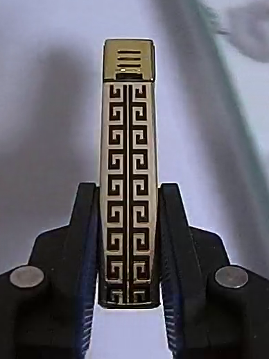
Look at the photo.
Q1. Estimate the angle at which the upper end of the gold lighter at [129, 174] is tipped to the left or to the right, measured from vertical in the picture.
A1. 0°.

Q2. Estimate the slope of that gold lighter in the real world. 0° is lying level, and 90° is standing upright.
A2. 9°.

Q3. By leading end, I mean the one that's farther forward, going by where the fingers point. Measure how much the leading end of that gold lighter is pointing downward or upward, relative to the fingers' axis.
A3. Up by 44°.

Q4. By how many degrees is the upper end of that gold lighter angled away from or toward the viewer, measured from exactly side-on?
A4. Away by 21°.

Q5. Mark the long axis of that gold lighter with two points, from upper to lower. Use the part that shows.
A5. [129, 39] and [128, 308]

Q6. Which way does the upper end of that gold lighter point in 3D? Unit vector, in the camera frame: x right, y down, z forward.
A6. (0.00, -0.95, 0.31)

